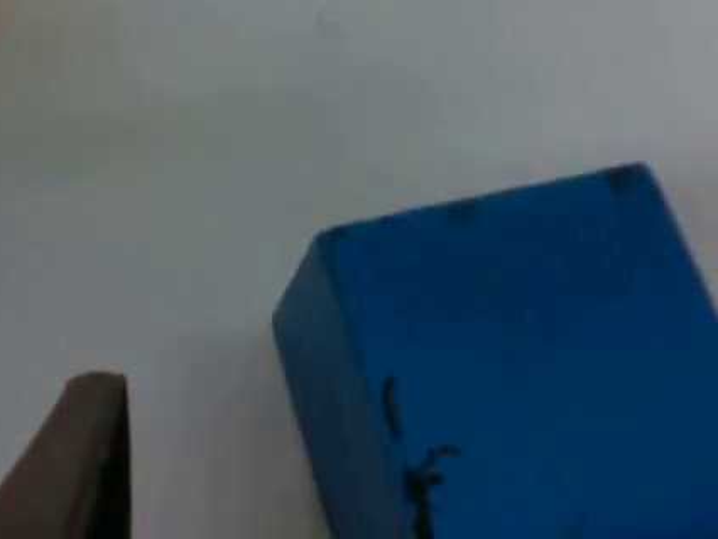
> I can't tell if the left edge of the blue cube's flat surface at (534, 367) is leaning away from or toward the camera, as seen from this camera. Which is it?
Toward
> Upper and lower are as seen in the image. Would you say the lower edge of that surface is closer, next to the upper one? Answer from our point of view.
Yes
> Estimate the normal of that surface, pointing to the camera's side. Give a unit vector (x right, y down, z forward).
x=0.21, y=-0.31, z=-0.93
